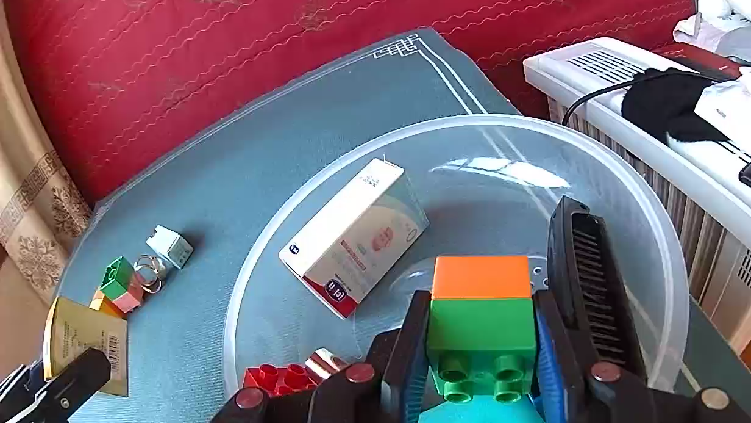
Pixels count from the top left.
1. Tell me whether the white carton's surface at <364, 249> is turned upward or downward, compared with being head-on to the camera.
Downward
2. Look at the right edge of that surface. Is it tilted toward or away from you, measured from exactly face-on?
Away from me
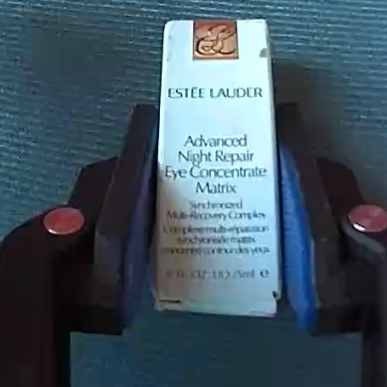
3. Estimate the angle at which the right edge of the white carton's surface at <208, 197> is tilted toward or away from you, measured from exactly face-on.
5° toward me
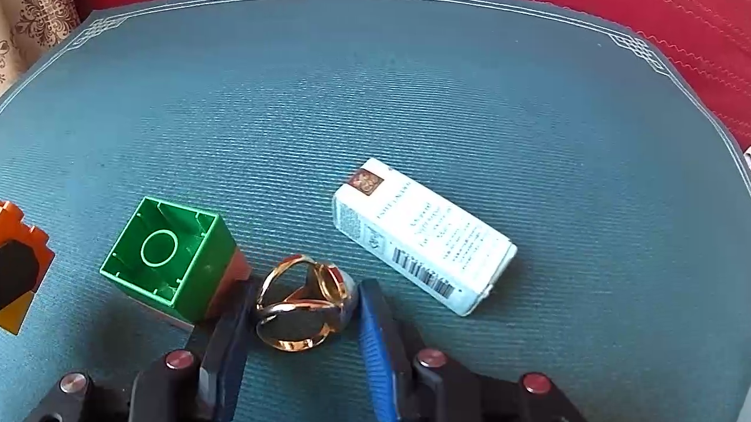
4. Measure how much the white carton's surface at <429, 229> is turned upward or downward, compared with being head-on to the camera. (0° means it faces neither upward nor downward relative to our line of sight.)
31° upward
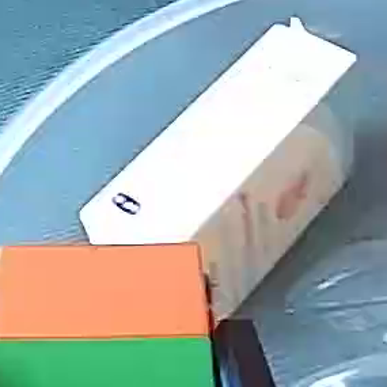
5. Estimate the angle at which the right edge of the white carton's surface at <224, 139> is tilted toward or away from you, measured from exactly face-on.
8° toward me
